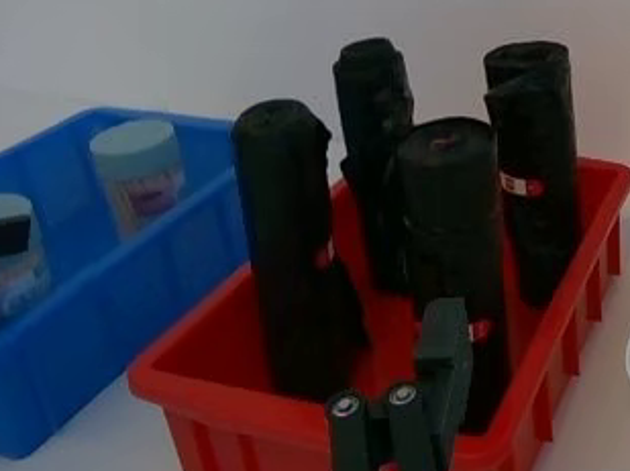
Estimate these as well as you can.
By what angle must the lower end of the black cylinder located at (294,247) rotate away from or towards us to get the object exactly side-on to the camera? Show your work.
Ends: lower (320,401); upper (270,100)
Axis, upper to lower (right, down, forward): [0.15, 0.82, 0.55]
Result: turn it towards us by 35 deg

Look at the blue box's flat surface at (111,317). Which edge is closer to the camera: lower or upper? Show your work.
Normal (right, down, forward): [0.85, 0.23, -0.48]
Result: the upper edge

